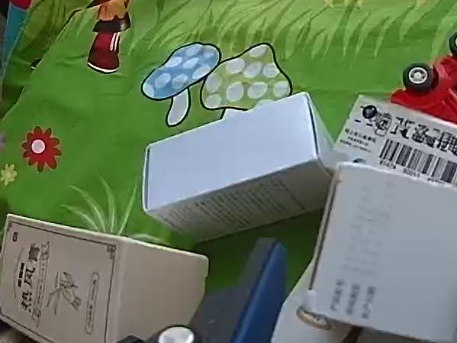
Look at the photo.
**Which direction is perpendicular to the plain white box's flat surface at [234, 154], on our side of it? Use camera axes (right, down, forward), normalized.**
x=-0.46, y=-0.46, z=-0.76

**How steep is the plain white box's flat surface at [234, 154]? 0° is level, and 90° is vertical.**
1°

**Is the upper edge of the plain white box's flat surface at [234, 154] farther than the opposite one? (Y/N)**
Y

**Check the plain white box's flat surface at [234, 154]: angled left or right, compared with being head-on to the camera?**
Left

